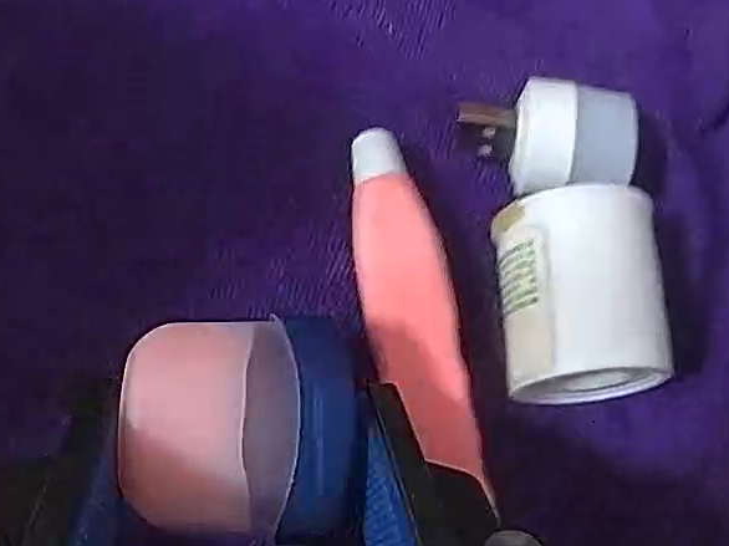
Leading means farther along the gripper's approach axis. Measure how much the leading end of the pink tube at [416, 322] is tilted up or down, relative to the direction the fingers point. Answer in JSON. {"direction": "up", "degrees": 47}
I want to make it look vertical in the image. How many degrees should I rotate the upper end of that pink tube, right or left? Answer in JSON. {"turn": "right", "degrees": 17}
